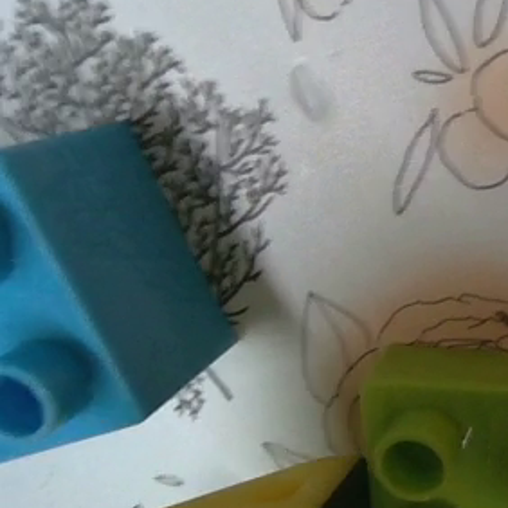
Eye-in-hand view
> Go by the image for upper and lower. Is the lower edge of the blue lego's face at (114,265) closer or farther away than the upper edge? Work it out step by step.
Normal (right, down, forward): [0.78, -0.26, -0.58]
Result: closer
